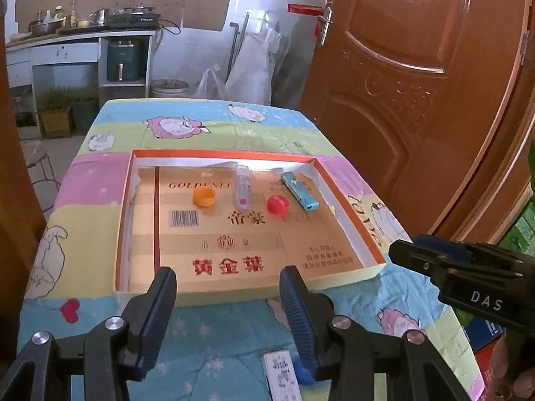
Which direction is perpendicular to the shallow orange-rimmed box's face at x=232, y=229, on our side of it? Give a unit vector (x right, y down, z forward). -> x=0.26, y=-0.74, z=-0.62
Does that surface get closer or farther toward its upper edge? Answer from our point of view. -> Farther
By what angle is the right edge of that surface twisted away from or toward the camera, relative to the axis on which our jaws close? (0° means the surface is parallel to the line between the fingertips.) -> Away by 9°
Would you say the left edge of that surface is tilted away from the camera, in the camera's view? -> No
